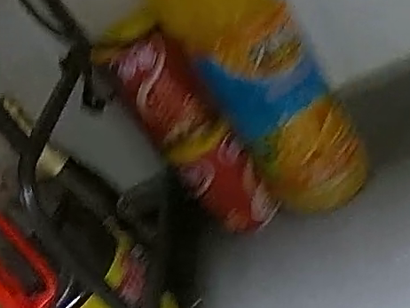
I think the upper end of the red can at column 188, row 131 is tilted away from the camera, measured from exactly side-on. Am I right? no
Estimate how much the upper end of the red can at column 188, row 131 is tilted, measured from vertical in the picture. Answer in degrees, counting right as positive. -34
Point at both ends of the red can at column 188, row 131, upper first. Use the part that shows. column 122, row 32 and column 256, row 229
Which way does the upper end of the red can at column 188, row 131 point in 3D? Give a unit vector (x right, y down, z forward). (-0.53, -0.77, -0.36)
